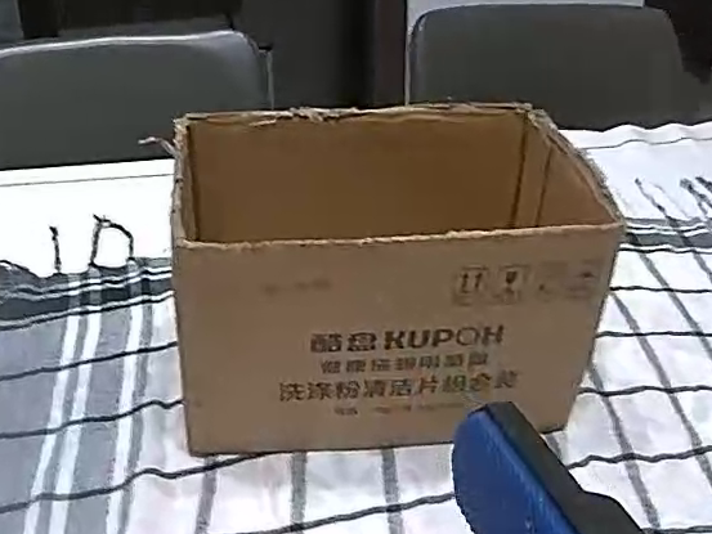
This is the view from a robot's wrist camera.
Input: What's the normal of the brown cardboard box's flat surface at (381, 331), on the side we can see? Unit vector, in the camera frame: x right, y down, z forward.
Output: [0.13, 0.59, -0.80]
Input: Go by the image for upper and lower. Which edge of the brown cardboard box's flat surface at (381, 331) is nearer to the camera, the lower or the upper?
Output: Upper
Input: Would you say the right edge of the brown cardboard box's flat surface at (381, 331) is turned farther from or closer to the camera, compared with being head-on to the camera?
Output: Farther
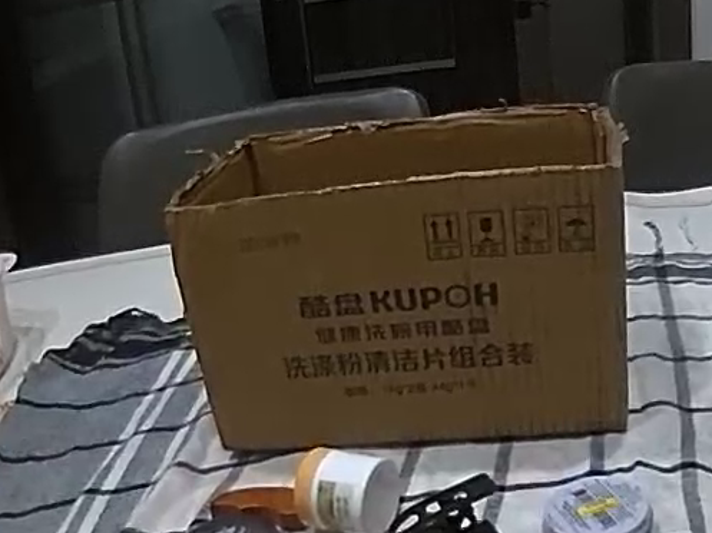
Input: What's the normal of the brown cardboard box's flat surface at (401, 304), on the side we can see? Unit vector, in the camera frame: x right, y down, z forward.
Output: [-0.22, 0.40, -0.89]
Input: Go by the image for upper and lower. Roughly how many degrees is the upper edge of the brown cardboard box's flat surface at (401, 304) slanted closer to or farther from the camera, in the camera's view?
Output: Closer by 27 degrees
